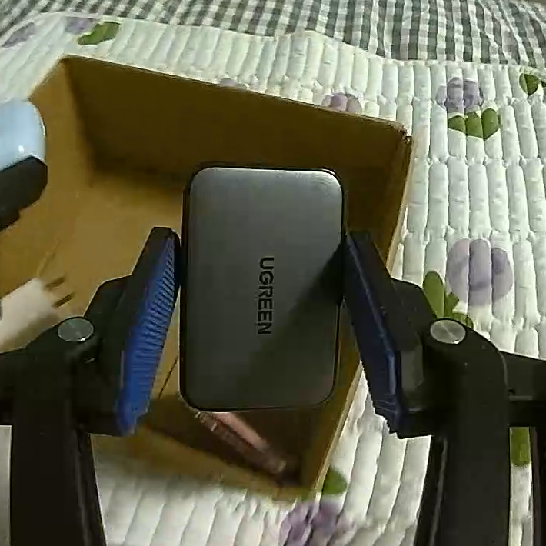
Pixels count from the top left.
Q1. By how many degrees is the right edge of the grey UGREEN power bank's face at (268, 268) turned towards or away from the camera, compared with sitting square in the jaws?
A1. away by 10°

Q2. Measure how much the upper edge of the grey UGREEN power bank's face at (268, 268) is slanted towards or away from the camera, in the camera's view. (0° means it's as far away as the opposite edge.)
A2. away by 5°

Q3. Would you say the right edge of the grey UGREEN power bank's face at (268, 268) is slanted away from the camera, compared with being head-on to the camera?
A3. yes

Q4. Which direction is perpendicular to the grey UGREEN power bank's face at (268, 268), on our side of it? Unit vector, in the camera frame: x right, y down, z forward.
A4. x=0.19, y=-0.08, z=-0.98

